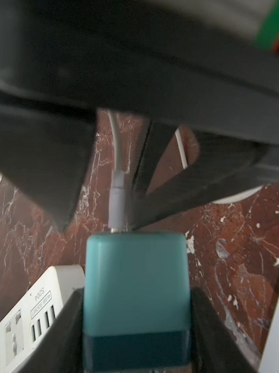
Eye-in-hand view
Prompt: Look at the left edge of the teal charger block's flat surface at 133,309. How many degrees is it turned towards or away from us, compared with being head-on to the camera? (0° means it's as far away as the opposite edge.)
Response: Towards us by 6 degrees.

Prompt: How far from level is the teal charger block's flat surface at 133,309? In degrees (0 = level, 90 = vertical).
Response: 46 degrees.

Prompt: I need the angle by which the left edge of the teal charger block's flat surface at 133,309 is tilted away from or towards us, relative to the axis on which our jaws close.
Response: Towards us by 6 degrees.

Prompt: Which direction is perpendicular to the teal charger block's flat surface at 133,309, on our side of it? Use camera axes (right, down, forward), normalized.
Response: x=0.11, y=-0.11, z=-0.99

